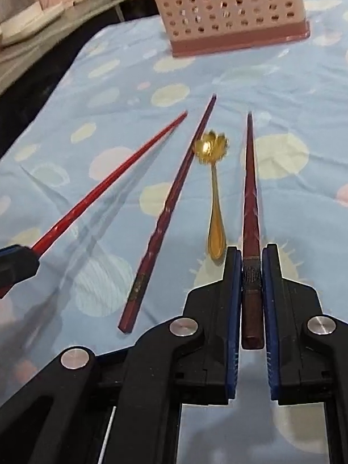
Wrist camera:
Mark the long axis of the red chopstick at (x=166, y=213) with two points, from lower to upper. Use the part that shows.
(x=123, y=332) and (x=215, y=94)
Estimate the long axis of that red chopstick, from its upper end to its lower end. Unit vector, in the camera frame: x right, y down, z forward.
[-0.29, 0.81, -0.51]
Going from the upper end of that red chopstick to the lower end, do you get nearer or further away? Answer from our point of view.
Nearer.
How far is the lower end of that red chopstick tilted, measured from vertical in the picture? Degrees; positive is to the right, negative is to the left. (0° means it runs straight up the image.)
-21
